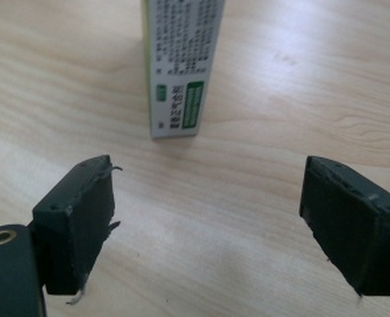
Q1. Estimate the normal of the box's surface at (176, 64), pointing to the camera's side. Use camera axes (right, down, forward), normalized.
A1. (0.16, 0.85, -0.50)

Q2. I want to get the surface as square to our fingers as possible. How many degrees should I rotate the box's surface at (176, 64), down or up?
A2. turn it up by 41 degrees

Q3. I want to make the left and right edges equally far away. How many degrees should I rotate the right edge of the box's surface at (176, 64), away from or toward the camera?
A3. turn it toward the camera by 9 degrees

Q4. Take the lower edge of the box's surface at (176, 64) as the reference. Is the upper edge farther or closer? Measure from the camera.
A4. closer

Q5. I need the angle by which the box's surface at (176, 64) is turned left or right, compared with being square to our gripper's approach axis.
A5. right by 11 degrees

